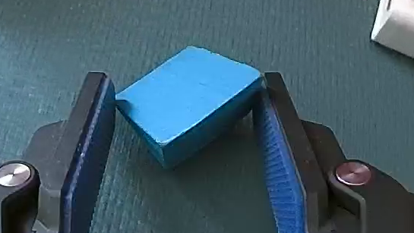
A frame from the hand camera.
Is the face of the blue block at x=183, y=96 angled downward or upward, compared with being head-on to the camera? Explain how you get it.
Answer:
Normal (right, down, forward): x=-0.21, y=-0.70, z=-0.69
Result: Up
